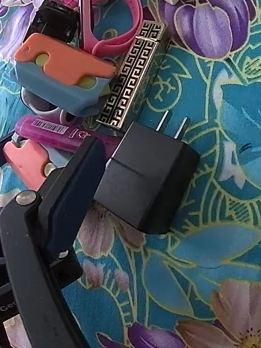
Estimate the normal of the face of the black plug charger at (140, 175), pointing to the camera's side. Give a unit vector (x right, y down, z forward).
x=-0.44, y=-0.24, z=-0.87
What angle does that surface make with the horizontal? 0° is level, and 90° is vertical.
7°
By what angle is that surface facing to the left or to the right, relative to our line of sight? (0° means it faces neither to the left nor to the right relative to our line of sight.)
left by 25°
